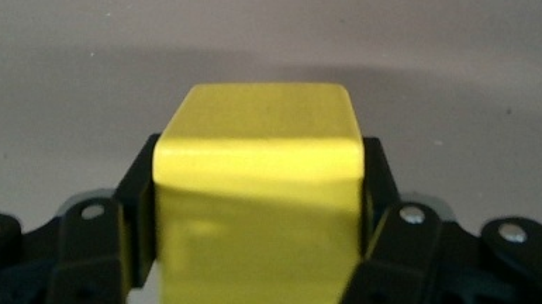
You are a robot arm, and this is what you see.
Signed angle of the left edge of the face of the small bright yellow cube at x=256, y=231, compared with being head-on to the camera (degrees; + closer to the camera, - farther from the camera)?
-2
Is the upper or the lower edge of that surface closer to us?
Upper.
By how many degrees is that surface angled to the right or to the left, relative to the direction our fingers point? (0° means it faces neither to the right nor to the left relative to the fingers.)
Right by 2°.
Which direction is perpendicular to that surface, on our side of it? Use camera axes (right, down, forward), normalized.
[-0.01, 0.39, -0.92]
